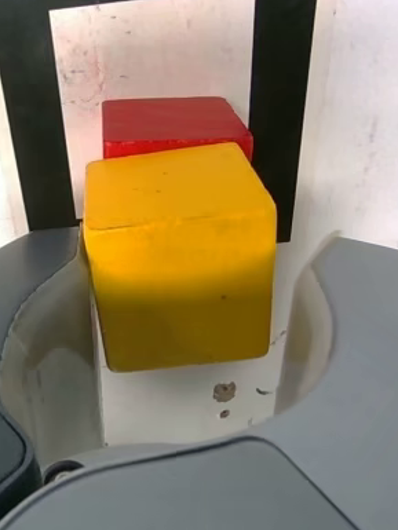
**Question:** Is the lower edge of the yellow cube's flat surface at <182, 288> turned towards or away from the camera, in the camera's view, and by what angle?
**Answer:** Away from the camera by 25 deg.

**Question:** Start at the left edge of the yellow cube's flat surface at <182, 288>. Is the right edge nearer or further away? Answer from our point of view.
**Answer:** Further away.

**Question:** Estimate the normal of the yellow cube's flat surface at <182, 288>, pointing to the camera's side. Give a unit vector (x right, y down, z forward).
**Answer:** x=0.18, y=0.38, z=-0.91

